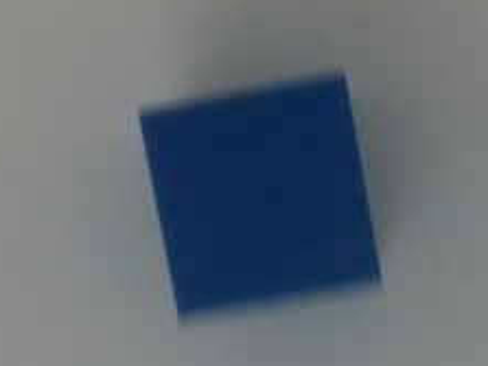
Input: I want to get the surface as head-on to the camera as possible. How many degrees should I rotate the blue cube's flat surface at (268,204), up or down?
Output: Turn it down by 1°.
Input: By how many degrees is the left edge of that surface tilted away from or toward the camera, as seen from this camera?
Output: Away by 5°.
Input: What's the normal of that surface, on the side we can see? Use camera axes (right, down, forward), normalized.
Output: (-0.10, -0.04, -0.99)
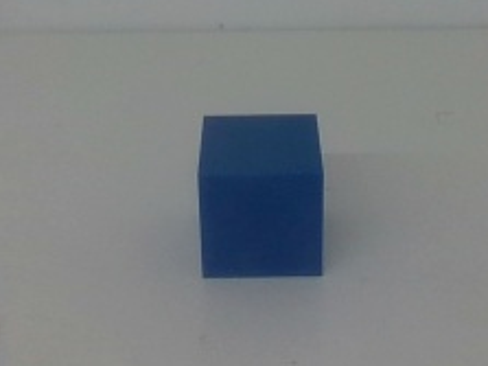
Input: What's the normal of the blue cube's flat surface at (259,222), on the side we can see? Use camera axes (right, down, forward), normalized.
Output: (-0.01, 0.59, -0.81)
